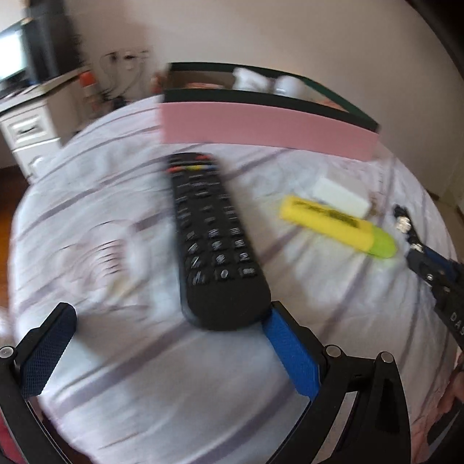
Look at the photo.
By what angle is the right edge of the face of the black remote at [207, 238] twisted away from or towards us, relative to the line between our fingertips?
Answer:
5° towards
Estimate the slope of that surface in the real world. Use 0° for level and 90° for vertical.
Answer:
2°
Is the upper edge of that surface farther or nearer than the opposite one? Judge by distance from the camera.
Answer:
farther
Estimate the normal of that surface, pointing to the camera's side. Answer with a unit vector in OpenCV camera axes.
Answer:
x=0.14, y=-0.67, z=-0.73
